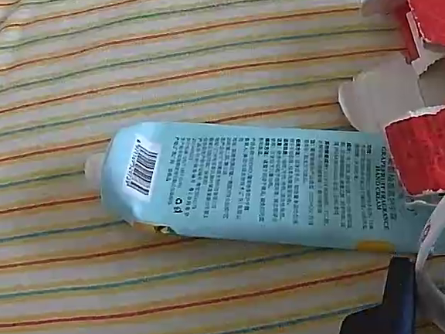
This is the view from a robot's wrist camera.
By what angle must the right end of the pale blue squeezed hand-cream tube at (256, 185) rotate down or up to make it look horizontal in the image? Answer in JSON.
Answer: {"turn": "up", "degrees": 4}
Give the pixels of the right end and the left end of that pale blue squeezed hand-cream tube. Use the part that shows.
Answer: (430, 194) and (85, 172)
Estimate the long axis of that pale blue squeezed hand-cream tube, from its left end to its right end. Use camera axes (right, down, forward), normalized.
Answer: x=0.99, y=0.06, z=-0.11
